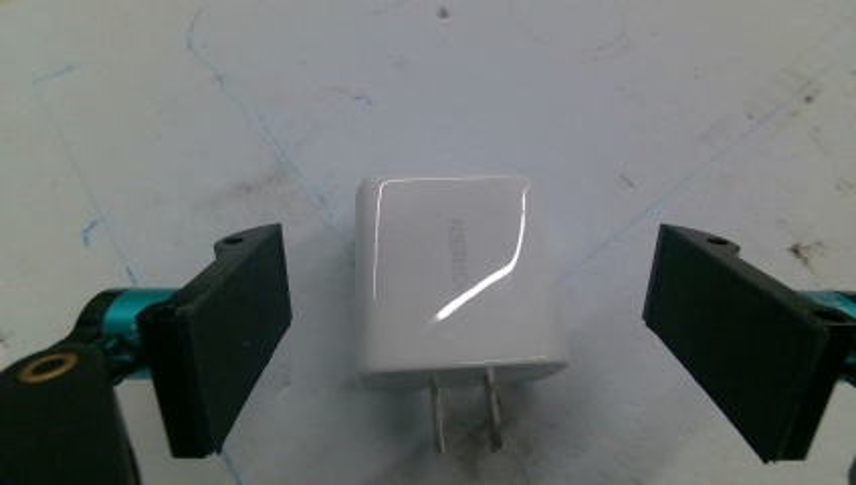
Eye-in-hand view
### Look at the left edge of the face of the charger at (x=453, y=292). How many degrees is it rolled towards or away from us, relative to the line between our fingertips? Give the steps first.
Normal (right, down, forward): (0.06, -0.44, -0.89)
Line between the fingertips: (1.00, 0.00, 0.00)
Result: 3 deg towards

